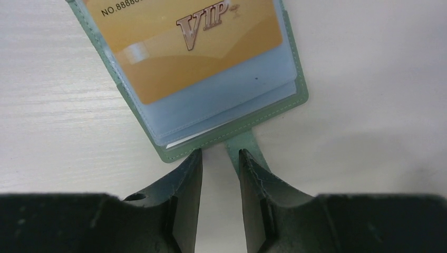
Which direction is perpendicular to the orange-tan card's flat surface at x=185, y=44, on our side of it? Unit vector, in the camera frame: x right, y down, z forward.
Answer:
x=0.22, y=0.33, z=-0.92
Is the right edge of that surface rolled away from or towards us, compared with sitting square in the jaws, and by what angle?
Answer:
away by 12 degrees
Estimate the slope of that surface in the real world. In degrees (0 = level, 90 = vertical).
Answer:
1 degree
